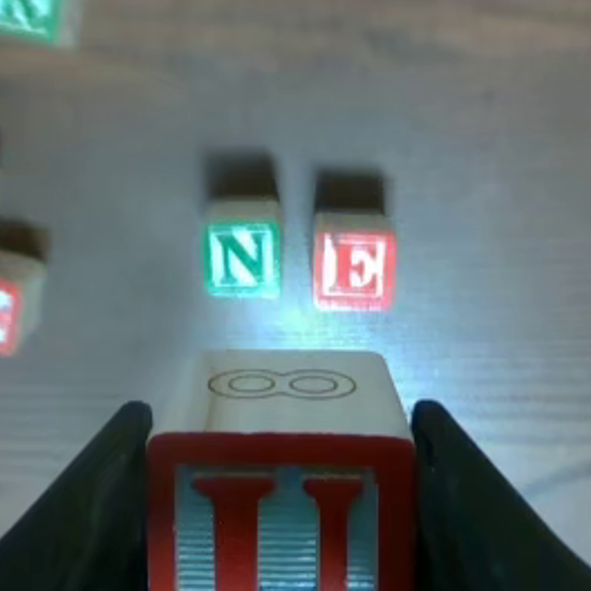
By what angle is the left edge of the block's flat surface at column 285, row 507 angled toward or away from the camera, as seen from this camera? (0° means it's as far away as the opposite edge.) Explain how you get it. Normal (right, down, forward): [0.00, 0.22, -0.98]
Result: Away from the camera by 1°
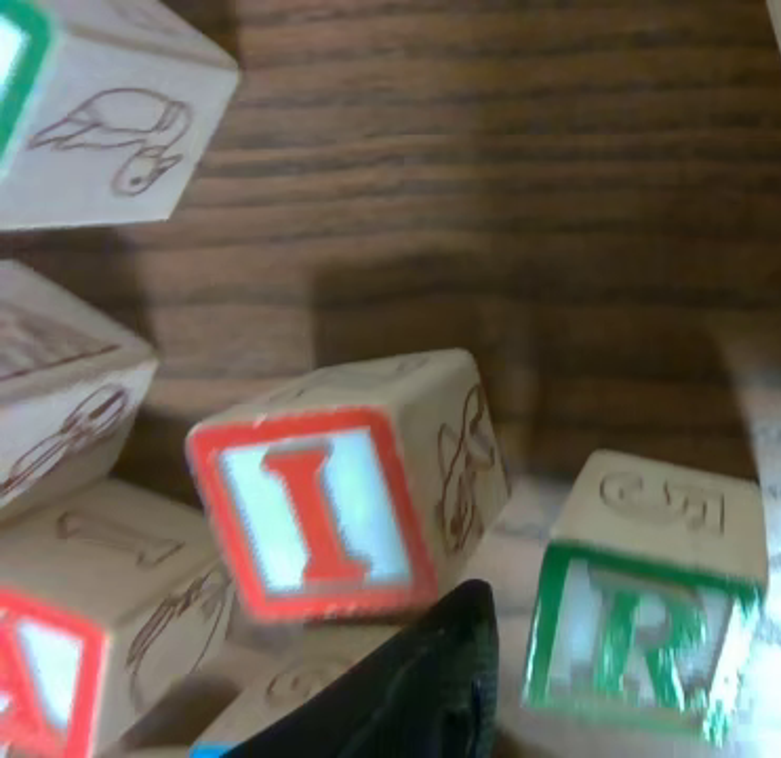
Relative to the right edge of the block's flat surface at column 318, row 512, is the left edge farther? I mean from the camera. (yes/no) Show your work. Normal (right, down, forward): [-0.44, 0.27, -0.86]
Result: Yes
